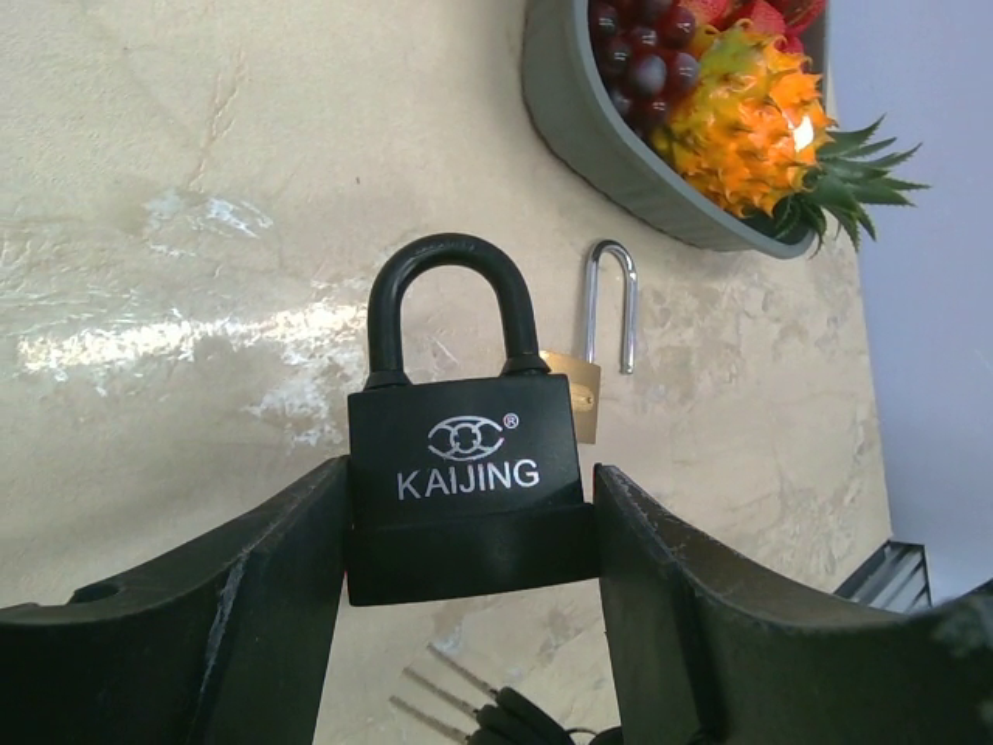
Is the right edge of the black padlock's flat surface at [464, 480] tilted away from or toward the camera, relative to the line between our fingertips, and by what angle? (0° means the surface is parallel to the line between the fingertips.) away from the camera by 1 deg
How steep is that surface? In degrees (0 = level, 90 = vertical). 38 deg
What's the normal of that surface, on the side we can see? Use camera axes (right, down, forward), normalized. x=0.02, y=-0.27, z=-0.96
